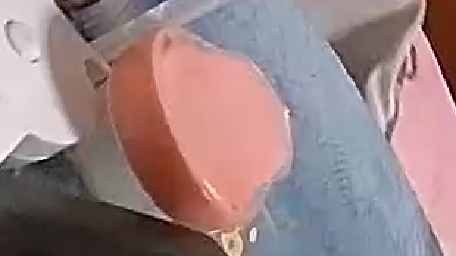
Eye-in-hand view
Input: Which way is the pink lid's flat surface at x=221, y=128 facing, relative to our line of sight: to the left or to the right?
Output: right
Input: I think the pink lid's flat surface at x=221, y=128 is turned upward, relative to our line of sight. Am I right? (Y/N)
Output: Y
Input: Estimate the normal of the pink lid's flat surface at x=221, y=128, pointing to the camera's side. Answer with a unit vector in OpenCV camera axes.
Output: x=0.82, y=-0.32, z=-0.47
